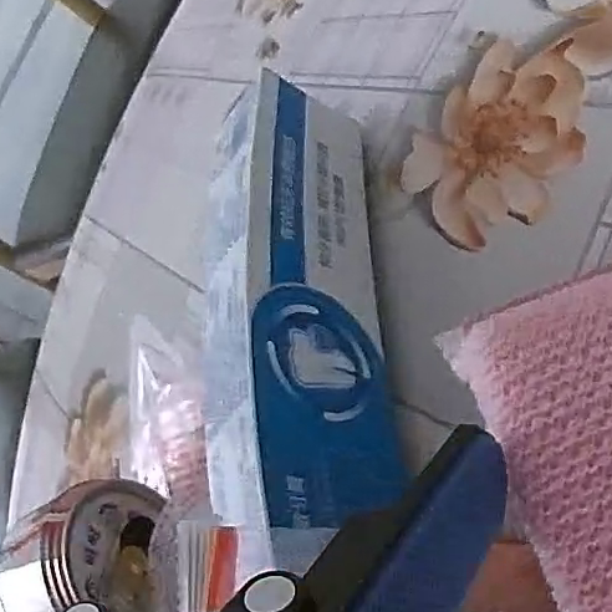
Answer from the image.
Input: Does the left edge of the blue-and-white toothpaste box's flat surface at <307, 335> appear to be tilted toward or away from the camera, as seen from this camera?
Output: toward
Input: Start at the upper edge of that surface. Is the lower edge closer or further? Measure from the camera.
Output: closer
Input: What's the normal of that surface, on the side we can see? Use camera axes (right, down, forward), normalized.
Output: (0.60, -0.49, -0.63)
